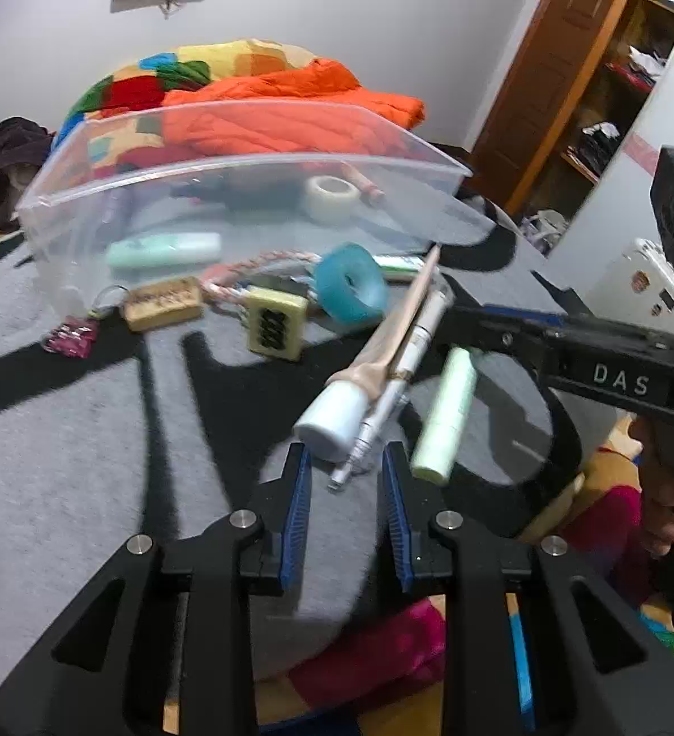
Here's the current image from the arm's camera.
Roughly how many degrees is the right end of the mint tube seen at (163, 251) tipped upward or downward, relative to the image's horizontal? 4° up.
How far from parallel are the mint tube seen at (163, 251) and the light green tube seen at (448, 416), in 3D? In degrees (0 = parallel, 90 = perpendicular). 37°.
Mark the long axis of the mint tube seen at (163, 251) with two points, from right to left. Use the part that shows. (221, 248) and (106, 257)
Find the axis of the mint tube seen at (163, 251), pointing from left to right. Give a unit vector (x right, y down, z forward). (0.83, -0.15, 0.54)
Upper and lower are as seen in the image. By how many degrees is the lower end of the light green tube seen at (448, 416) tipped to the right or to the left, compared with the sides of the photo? 17° left.
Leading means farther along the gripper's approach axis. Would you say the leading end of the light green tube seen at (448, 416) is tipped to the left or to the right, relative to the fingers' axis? Right.
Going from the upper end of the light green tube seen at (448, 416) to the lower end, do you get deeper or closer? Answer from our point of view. Closer.
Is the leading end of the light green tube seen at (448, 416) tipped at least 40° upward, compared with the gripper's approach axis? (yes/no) No.
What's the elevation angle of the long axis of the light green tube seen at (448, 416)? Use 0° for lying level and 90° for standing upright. 3°.
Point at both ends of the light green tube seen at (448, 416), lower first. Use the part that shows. (426, 481) and (466, 349)
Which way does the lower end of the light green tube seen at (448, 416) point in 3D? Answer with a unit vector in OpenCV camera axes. (-0.43, 0.63, -0.65)
